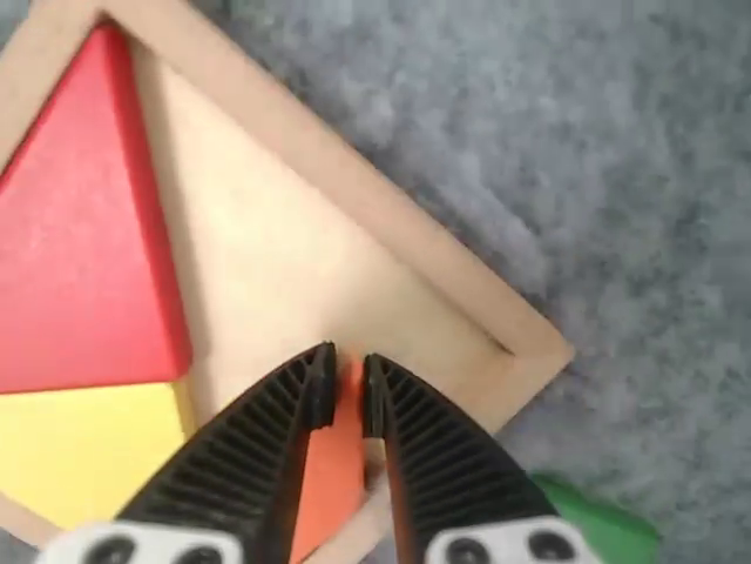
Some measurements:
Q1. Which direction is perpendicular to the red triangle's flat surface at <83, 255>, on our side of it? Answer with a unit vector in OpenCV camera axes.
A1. (0.01, 0.37, -0.93)

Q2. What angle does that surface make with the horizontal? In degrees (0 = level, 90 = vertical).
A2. 3 deg.

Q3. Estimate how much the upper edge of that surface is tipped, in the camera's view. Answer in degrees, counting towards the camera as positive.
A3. 21

